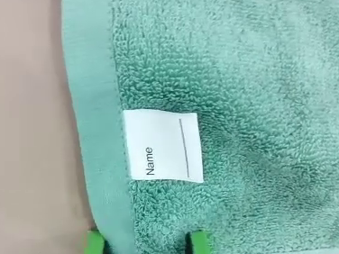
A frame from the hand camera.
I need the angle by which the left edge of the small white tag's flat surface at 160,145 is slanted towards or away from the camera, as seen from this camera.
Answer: 4 deg towards
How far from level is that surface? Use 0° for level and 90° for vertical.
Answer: 1 deg
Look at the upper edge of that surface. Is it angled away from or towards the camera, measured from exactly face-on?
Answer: towards
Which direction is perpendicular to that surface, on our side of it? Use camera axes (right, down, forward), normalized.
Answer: (0.09, 0.26, -0.96)
